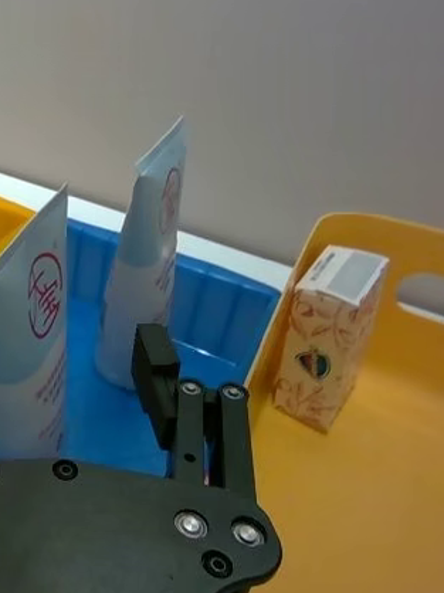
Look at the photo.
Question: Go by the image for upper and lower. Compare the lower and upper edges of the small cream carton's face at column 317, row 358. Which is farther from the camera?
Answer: Lower.

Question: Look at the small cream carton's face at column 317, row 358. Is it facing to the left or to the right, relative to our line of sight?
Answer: Left.

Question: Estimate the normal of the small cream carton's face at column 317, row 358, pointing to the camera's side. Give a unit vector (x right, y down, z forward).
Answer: [-0.36, 0.48, -0.80]

